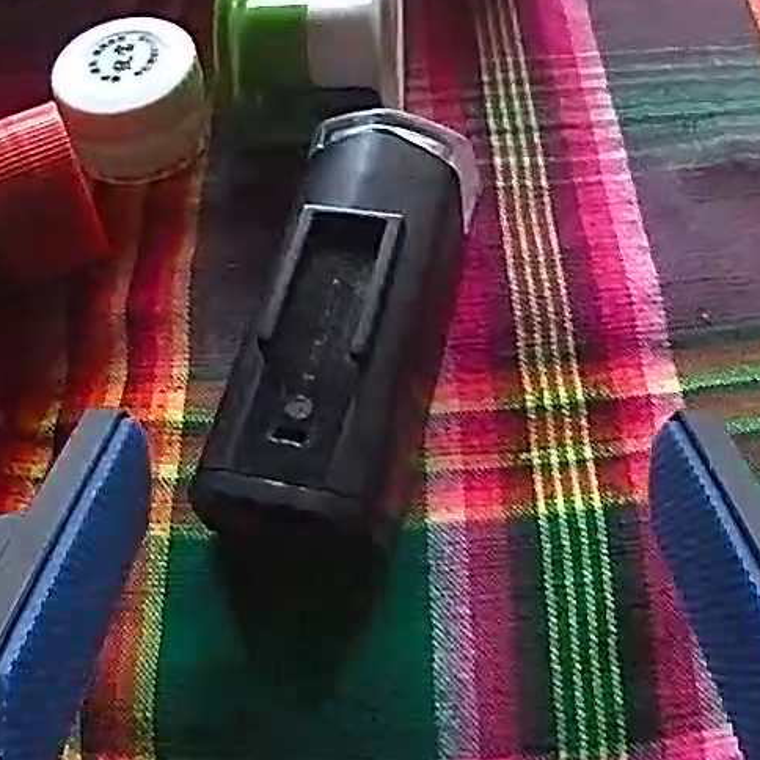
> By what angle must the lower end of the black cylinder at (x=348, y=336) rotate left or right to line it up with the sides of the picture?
turn it right by 18 degrees
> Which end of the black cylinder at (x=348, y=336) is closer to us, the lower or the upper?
the lower end
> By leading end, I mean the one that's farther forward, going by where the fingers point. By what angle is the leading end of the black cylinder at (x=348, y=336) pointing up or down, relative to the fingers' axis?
up by 41 degrees
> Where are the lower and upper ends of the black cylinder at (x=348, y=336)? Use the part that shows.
(x=275, y=556) and (x=421, y=116)
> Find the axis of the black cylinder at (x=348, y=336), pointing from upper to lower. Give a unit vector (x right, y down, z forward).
(-0.27, 0.89, -0.37)
